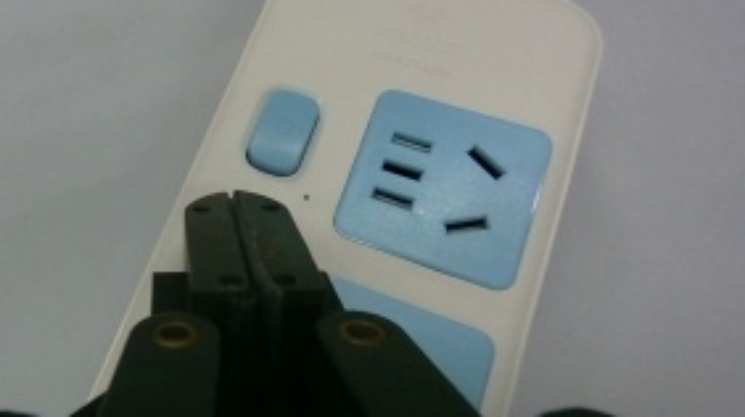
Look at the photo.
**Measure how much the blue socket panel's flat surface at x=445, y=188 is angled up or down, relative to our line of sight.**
Up by 21°

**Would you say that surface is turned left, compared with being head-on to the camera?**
No

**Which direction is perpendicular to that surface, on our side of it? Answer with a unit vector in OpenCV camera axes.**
(0.14, -0.31, -0.94)

